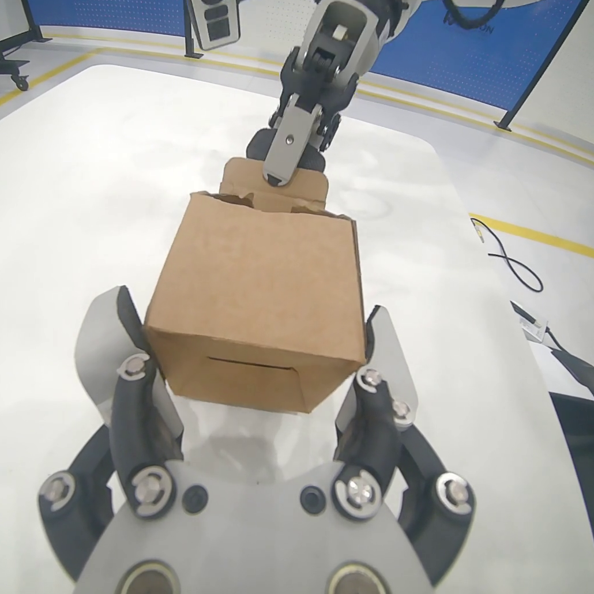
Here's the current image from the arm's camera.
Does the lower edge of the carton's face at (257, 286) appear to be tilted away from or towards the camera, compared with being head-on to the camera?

Towards.

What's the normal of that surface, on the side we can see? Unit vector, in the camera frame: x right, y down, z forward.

(0.19, -0.62, -0.76)

